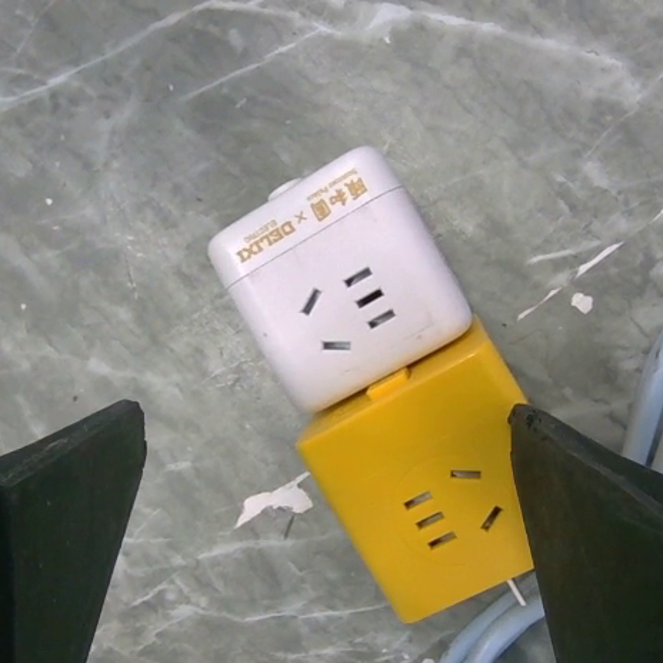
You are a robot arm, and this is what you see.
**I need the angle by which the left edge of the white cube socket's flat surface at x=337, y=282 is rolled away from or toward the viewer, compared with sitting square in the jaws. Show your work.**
Normal (right, down, forward): [-0.15, 0.10, -0.98]
Line between the fingertips: [1.00, 0.00, -0.03]
Result: away by 7°

